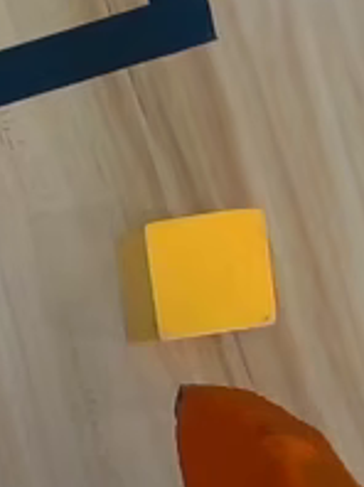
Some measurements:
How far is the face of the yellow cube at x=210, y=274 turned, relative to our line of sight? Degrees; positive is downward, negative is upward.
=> -5
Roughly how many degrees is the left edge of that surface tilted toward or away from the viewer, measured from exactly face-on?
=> 18 deg toward the viewer
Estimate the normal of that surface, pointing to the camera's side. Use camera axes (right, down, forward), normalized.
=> [0.29, -0.11, -0.95]
